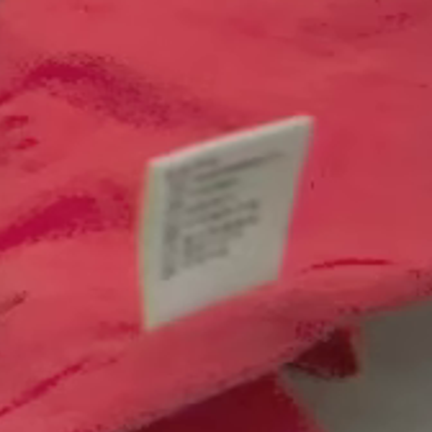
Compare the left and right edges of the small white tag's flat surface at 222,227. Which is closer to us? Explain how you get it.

Normal (right, down, forward): (0.58, -0.43, -0.69)
Result: left

